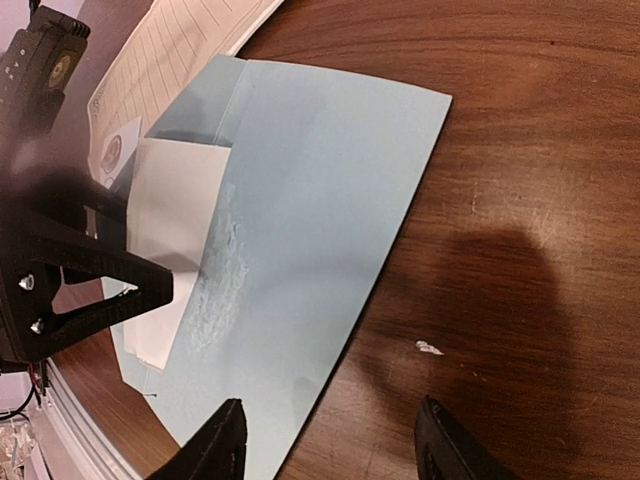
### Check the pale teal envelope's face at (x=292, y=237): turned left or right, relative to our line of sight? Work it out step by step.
Normal (right, down, forward): [-0.50, -0.07, -0.86]
Result: left

